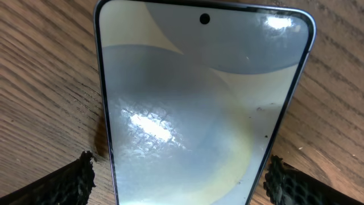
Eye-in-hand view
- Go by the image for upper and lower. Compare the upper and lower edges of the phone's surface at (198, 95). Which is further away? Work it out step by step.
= Normal (right, down, forward): [-0.04, 0.43, -0.90]
Result: the lower edge
